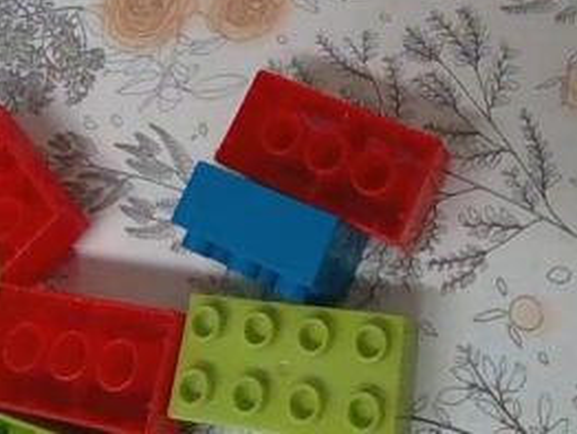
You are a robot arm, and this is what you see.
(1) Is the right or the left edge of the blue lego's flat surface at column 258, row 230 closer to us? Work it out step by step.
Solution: Normal (right, down, forward): (-0.34, -0.19, -0.92)
Result: right
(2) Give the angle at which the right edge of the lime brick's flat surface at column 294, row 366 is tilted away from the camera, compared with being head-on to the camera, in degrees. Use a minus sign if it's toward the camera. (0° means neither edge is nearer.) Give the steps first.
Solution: Normal (right, down, forward): (-0.33, -0.18, -0.93)
Result: -19
